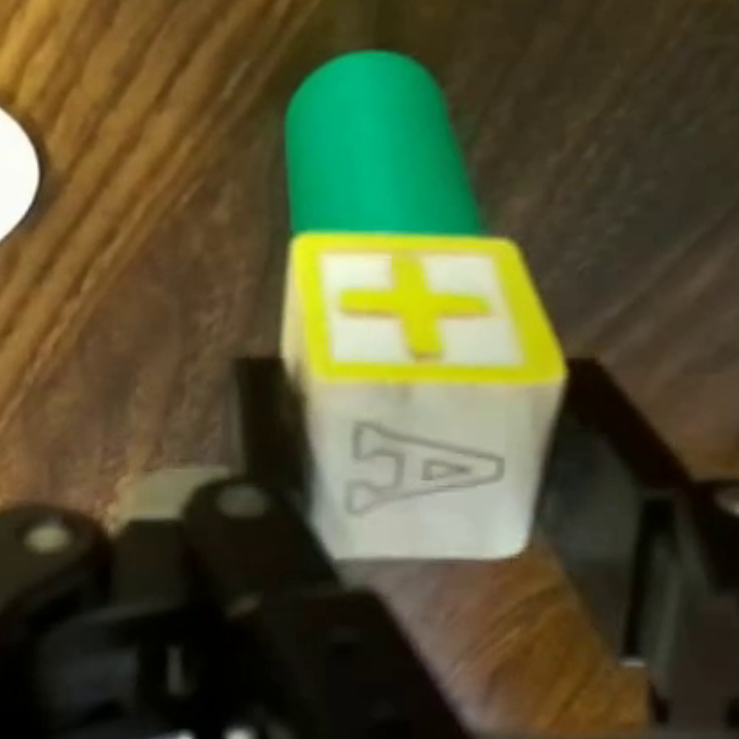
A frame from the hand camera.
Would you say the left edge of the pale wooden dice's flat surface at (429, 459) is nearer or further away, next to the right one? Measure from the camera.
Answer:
Nearer
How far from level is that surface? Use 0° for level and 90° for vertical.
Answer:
6°
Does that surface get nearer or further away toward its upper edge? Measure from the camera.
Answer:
Nearer
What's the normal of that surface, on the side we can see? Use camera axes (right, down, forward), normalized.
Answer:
x=0.14, y=0.57, z=-0.81
